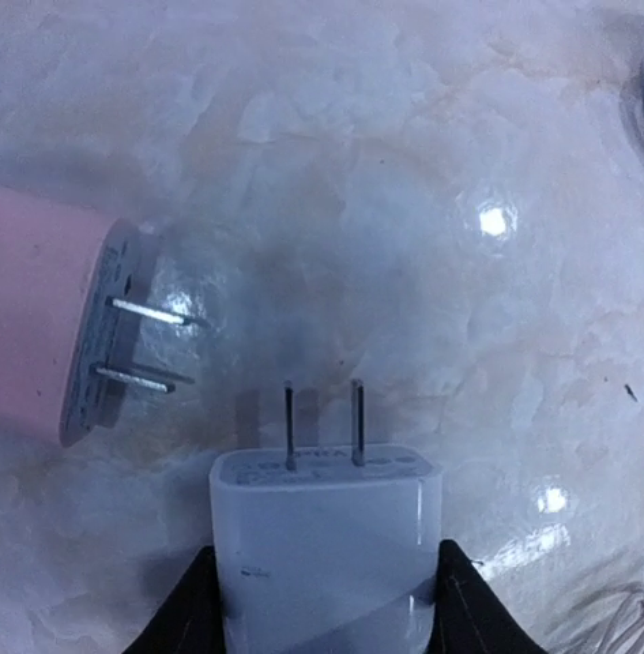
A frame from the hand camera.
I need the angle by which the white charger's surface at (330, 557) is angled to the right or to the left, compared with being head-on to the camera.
To the right by 8°.
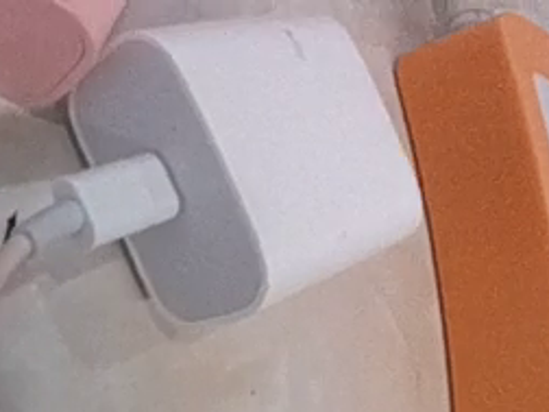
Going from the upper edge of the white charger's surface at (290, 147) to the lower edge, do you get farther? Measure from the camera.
No.
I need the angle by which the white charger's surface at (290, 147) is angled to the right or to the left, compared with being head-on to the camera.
To the right by 43°.
